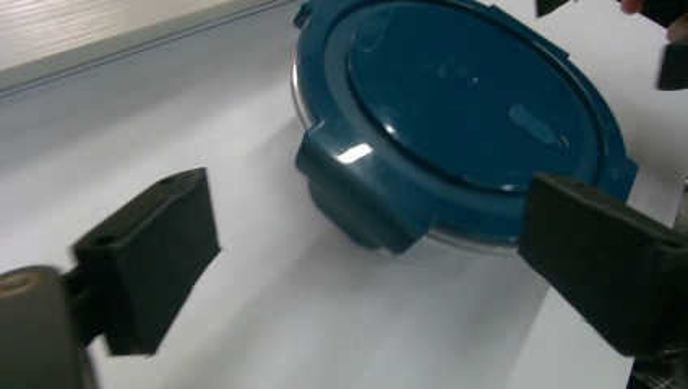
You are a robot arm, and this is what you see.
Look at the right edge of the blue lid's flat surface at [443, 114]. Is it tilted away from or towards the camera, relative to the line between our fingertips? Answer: away
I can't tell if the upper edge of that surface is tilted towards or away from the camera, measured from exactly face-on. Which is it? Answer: away
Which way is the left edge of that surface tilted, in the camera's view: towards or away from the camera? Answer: towards
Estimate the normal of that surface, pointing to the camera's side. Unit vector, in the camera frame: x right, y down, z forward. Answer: x=0.23, y=-0.46, z=-0.86
